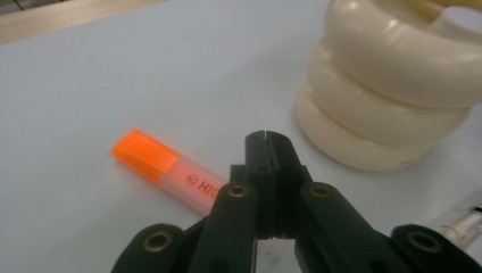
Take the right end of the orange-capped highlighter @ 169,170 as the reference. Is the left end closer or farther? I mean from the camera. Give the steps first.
Ends: left 119,140; right 217,198
Axis, right to left (right, down, forward): x=-0.87, y=-0.44, z=0.24
Result: farther
